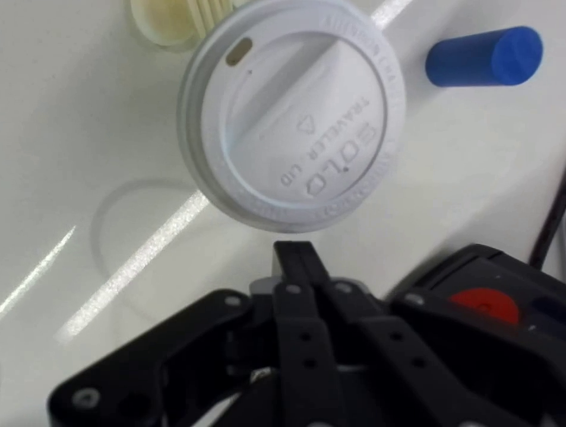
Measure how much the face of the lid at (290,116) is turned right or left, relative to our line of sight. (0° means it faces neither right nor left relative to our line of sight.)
right by 13 deg

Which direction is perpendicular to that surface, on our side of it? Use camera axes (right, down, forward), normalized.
(0.20, 0.31, -0.93)

